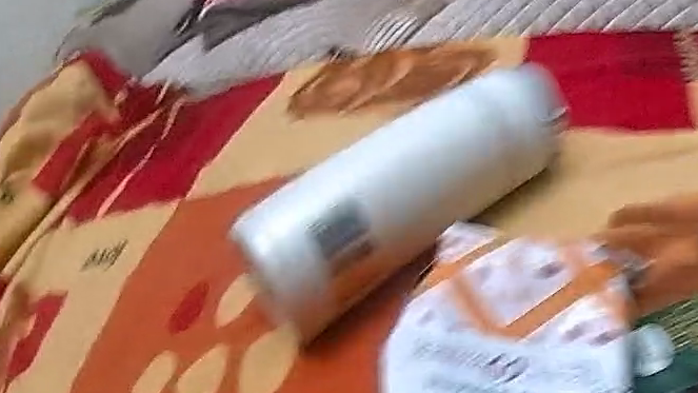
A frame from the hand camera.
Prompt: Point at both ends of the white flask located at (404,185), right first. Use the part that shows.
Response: (561,94) and (260,292)

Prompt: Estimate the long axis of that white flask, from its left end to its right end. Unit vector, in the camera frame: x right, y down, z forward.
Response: x=0.81, y=-0.49, z=0.32

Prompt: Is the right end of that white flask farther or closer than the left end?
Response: Farther

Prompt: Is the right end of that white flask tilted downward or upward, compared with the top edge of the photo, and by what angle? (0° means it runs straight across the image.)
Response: Up by 33 degrees

